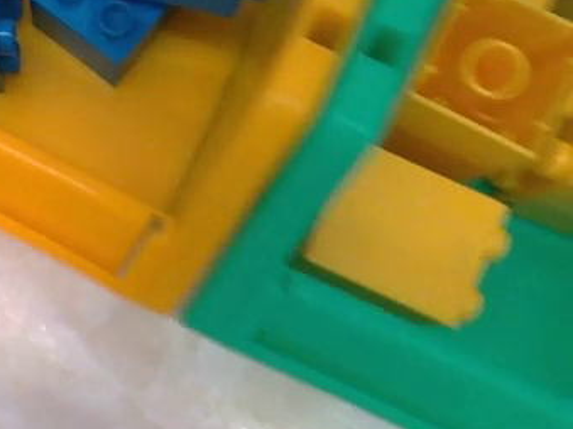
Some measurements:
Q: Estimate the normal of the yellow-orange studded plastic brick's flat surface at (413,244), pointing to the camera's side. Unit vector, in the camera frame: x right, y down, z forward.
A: x=0.31, y=-0.12, z=-0.94
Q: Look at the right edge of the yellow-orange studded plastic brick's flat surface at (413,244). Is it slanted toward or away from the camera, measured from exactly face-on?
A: away
